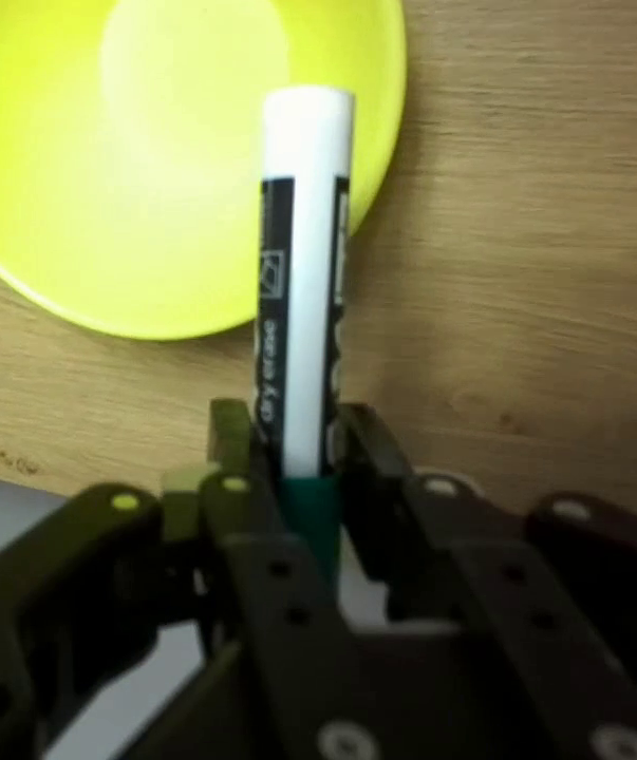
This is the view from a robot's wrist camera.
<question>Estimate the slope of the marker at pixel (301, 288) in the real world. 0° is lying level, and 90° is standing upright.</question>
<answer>18°</answer>
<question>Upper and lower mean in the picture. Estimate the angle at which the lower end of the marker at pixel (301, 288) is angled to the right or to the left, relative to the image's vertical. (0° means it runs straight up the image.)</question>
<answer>Left by 3°</answer>
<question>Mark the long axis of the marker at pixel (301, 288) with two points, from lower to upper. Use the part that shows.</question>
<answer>(290, 478) and (312, 86)</answer>
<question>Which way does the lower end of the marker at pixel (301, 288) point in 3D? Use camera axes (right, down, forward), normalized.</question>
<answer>x=-0.06, y=0.99, z=0.13</answer>
